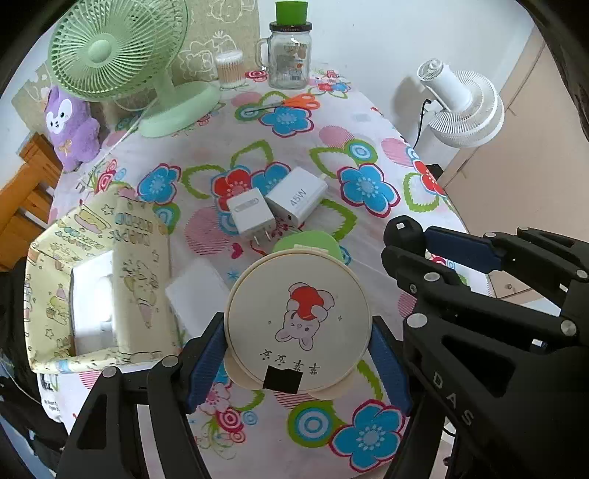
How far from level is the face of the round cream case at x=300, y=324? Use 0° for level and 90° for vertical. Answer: 11°
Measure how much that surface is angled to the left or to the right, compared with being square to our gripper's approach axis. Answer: To the right by 2°
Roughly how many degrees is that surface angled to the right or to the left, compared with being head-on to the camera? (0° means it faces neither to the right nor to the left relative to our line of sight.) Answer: To the right by 3°
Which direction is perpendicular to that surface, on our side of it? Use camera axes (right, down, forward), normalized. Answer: [0.03, -0.22, -0.97]
